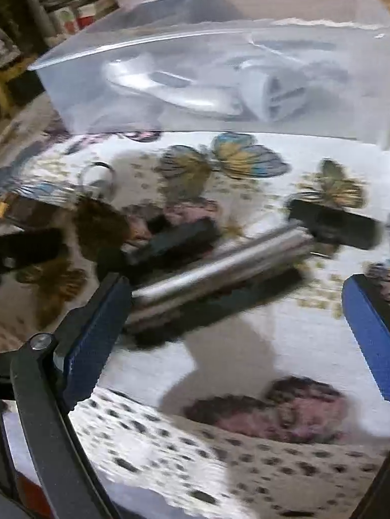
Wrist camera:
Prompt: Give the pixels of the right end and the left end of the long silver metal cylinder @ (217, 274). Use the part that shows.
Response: (312, 232) and (121, 310)

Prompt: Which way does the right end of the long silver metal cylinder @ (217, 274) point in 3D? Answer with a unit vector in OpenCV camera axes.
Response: [0.93, -0.37, 0.01]

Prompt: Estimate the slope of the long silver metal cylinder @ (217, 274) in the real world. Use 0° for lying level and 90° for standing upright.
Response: 3 deg

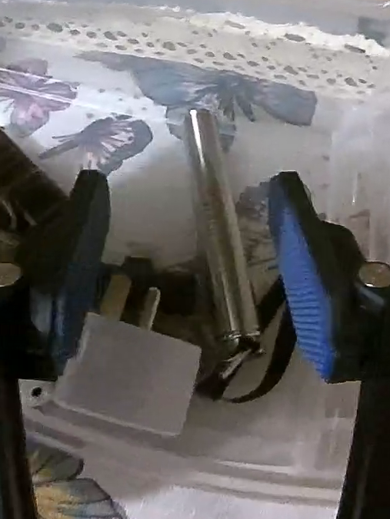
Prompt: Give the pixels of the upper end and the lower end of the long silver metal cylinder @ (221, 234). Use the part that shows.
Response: (197, 108) and (244, 359)

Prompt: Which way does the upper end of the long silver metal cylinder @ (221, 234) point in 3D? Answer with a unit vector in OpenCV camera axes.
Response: [-0.13, -0.89, 0.45]

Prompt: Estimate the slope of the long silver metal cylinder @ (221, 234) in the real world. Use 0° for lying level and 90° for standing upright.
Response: 3 deg

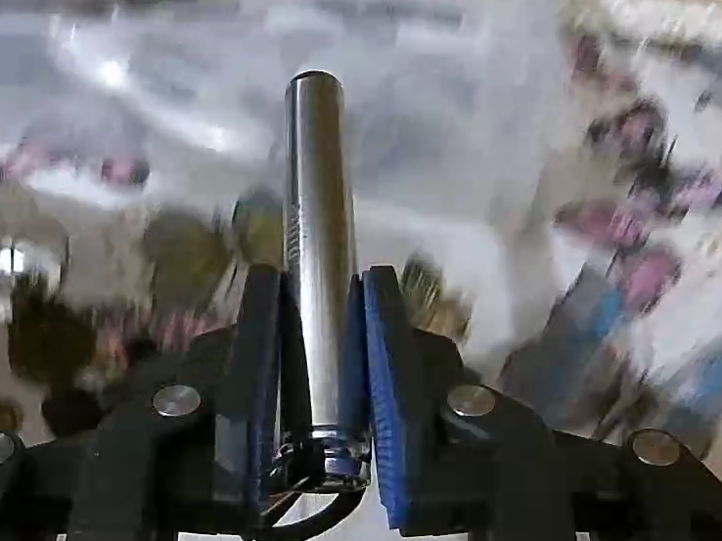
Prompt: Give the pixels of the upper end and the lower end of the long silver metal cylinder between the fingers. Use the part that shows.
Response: (312, 71) and (338, 487)

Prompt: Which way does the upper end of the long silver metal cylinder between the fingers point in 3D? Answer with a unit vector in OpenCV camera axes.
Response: [-0.09, -0.84, 0.54]

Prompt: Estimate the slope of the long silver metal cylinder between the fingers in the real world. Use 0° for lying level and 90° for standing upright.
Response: 5 deg

